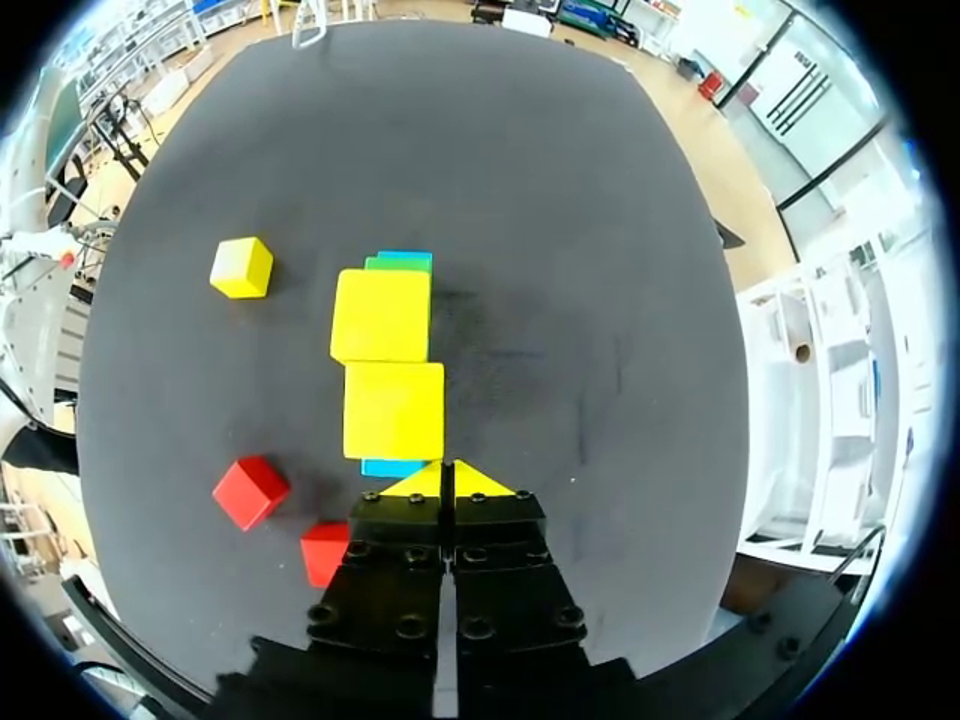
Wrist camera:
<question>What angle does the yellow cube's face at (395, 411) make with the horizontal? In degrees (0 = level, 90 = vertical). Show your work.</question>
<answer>Normal (right, down, forward): x=0.17, y=-0.17, z=-0.97
Up: x=0.17, y=-0.18, z=-0.97
Result: 1°</answer>
